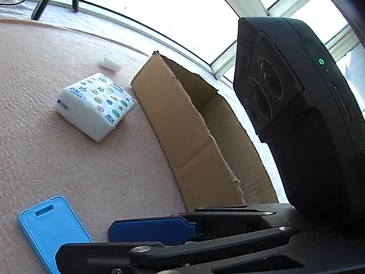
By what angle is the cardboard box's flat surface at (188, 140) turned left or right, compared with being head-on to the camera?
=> 40 degrees left
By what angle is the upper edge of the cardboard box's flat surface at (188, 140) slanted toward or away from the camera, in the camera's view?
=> 11 degrees away from the camera
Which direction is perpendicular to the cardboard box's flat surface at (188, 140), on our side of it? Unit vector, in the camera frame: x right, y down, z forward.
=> (-0.66, -0.14, -0.74)
